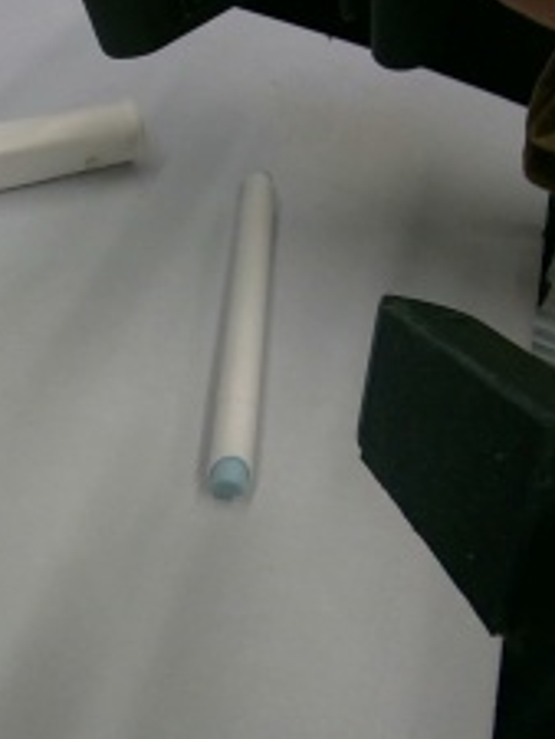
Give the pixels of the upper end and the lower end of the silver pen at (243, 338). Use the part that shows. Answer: (261, 172) and (226, 498)
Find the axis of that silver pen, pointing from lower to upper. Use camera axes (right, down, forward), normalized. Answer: (0.05, -0.76, 0.64)
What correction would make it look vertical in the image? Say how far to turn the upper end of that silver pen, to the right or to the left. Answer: turn it 6° left
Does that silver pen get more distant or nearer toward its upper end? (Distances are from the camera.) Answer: more distant
